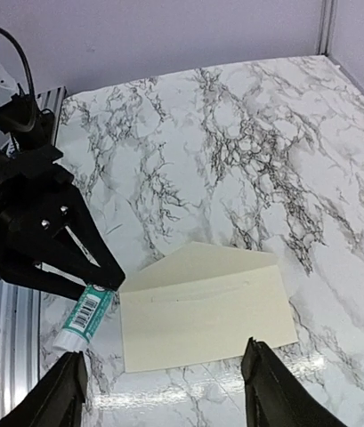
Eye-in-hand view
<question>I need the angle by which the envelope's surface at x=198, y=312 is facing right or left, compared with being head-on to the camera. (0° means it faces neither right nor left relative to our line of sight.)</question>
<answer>left by 2 degrees</answer>
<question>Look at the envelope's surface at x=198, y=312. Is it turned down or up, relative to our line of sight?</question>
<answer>up</answer>
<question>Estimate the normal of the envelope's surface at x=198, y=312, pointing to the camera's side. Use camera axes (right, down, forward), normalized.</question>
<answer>(-0.08, -0.54, -0.84)</answer>
